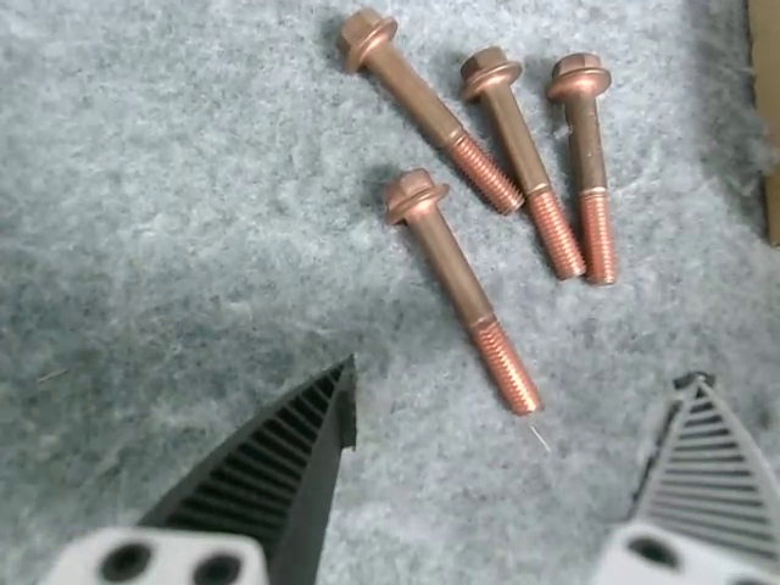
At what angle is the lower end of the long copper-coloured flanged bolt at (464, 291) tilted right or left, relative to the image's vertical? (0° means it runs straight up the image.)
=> 28 deg right
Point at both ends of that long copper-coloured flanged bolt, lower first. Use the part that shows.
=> (530, 412) and (402, 174)
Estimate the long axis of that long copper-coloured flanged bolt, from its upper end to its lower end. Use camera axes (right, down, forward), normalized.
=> [0.47, 0.88, -0.04]
